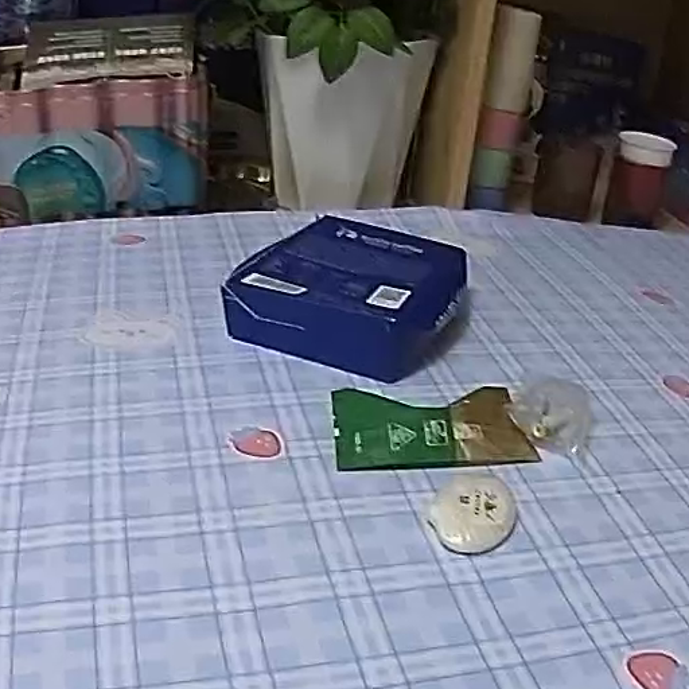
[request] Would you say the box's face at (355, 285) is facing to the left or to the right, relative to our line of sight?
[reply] right
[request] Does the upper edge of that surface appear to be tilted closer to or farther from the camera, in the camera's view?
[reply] farther
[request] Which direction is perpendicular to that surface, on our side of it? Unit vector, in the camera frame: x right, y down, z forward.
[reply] (0.10, -0.86, -0.50)
